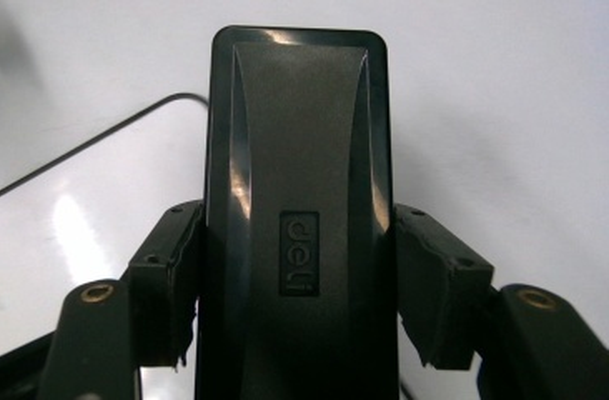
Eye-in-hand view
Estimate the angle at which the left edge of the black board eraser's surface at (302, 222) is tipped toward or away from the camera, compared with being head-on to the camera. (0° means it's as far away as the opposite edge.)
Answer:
toward by 7°
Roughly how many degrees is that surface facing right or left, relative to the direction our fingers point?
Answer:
left by 1°
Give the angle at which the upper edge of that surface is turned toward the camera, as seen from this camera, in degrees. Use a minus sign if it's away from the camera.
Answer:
-6
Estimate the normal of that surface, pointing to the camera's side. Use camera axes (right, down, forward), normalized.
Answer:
[0.13, -0.16, -0.98]
